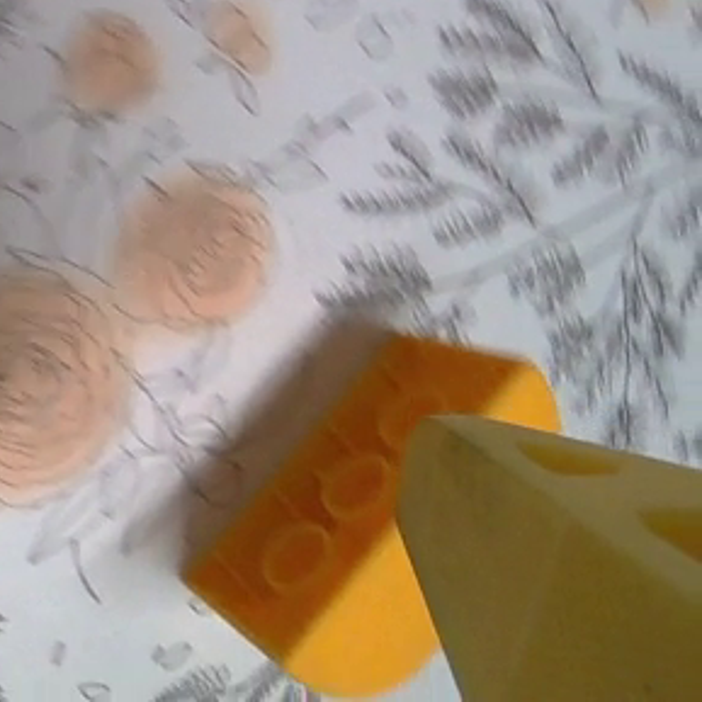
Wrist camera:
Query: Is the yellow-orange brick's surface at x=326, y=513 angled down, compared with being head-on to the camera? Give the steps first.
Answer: Normal (right, down, forward): x=-0.49, y=-0.65, z=-0.58
Result: no
